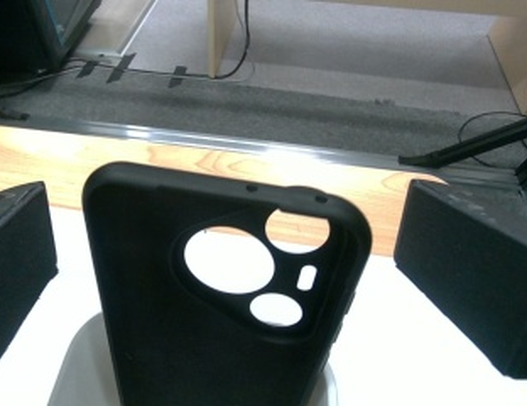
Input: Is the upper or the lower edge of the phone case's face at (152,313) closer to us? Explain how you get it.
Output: Normal (right, down, forward): (0.00, 0.56, -0.83)
Result: the upper edge
